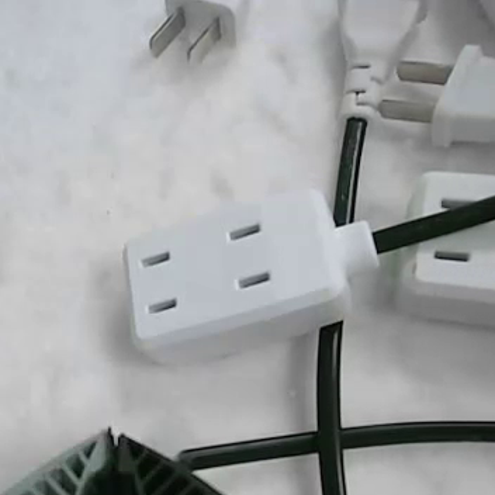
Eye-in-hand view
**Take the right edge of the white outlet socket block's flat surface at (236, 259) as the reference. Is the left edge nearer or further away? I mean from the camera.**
Further away

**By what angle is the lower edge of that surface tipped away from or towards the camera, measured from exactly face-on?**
Towards the camera by 21 degrees

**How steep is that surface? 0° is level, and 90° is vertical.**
9 degrees

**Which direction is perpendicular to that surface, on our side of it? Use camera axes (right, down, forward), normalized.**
[-0.16, -0.37, -0.91]

